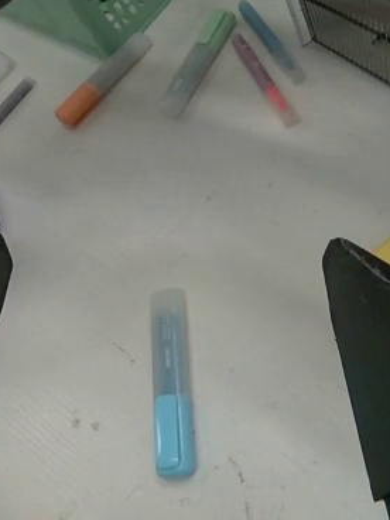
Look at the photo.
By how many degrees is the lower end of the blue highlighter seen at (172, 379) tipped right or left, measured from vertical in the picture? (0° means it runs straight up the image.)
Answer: right by 3°
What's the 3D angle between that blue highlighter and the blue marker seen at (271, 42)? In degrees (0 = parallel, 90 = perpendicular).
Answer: 19°
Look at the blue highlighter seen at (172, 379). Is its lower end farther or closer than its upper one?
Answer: closer
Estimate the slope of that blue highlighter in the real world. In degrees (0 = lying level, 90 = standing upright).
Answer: 5°
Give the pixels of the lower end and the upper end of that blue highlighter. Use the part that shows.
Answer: (177, 478) and (168, 290)
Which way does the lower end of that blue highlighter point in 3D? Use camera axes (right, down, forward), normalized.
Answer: (0.07, 0.84, -0.53)
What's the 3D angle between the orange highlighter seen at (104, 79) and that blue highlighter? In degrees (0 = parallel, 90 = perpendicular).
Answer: 47°
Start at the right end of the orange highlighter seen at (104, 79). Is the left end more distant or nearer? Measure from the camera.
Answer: nearer
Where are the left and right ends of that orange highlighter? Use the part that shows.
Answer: (61, 122) and (147, 36)
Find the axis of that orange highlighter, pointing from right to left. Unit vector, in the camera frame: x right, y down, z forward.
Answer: (-0.63, 0.75, -0.17)
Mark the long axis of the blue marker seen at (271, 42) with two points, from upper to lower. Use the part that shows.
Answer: (241, 2) and (302, 81)
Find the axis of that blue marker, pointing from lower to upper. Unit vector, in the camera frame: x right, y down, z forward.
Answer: (-0.39, -0.81, 0.43)
